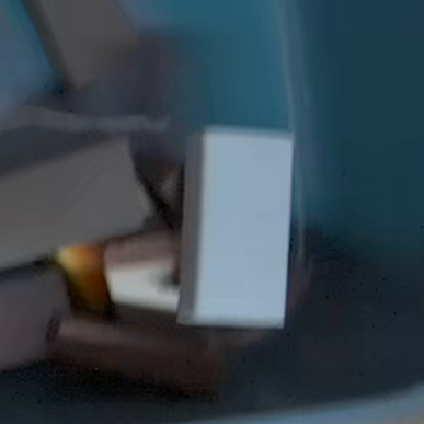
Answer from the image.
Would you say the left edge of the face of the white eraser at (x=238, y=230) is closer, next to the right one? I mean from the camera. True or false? true
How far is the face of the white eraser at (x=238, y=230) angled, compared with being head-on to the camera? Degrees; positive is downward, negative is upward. -7
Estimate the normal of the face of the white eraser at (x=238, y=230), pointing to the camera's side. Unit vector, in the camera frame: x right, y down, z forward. x=0.56, y=-0.12, z=-0.82
